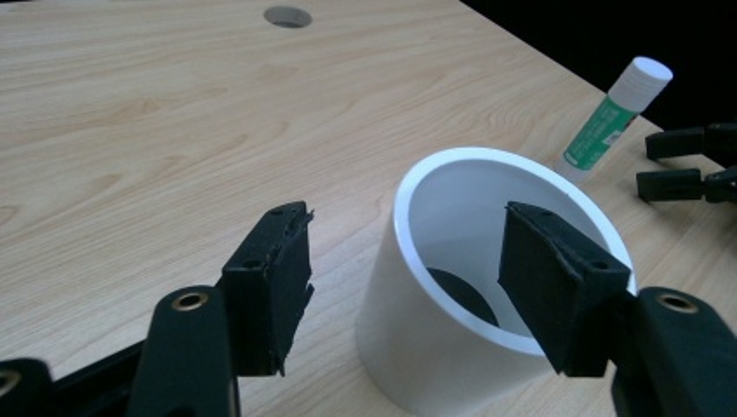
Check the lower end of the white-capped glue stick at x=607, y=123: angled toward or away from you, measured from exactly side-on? away from me
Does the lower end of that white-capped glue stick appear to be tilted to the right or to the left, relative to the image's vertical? to the left
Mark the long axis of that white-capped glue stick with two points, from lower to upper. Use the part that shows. x=563, y=176 and x=658, y=62
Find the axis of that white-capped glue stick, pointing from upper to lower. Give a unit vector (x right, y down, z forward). x=-0.17, y=0.61, z=0.77
